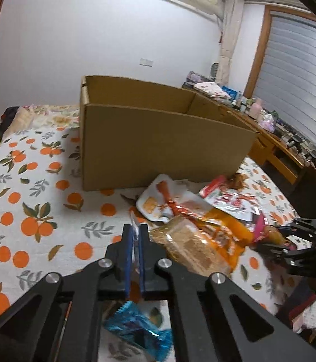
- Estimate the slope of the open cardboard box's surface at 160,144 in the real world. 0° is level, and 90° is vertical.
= 87 degrees
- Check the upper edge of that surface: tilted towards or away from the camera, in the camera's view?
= towards
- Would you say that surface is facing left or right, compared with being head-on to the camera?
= right
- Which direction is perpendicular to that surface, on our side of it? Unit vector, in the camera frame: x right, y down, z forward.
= (0.36, 0.71, -0.61)
